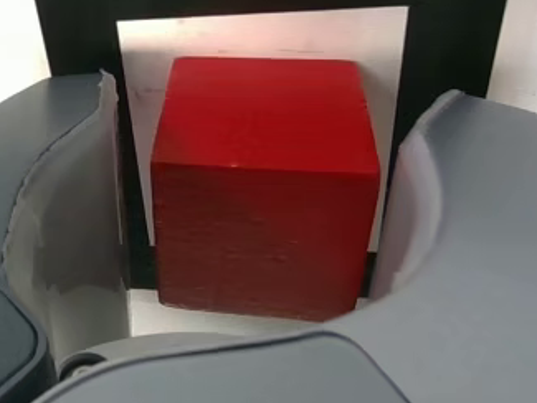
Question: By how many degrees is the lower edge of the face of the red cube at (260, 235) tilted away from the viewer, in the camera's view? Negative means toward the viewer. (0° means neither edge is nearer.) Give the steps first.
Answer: Normal (right, down, forward): [-0.04, 0.62, -0.78]
Result: 41

